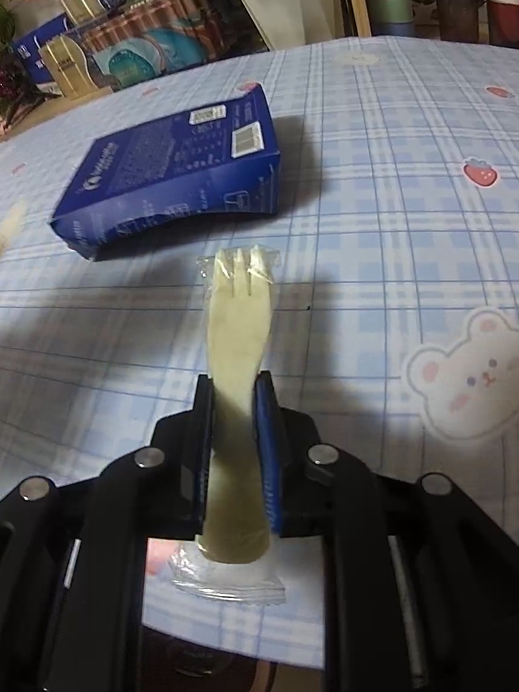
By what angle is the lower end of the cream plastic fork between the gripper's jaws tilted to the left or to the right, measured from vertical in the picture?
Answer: to the left by 1°
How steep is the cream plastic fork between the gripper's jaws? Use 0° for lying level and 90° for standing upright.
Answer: 6°
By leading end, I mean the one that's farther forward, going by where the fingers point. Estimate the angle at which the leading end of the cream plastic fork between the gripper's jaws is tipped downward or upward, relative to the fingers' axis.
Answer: upward by 44°
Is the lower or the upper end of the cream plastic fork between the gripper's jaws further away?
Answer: the upper end
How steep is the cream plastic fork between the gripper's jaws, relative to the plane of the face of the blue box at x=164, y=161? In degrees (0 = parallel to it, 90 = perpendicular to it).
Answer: 8°
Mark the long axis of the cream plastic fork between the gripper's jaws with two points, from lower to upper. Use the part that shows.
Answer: x=233, y=563 and x=241, y=246
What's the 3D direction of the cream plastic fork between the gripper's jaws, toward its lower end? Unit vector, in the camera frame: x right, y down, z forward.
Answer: x=0.00, y=0.92, z=-0.40
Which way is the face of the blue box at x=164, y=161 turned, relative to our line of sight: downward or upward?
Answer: upward
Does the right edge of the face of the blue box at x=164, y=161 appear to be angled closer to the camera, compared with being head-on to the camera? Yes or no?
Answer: yes
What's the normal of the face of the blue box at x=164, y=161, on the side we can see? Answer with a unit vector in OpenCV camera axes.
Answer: x=-0.20, y=-0.51, z=-0.84
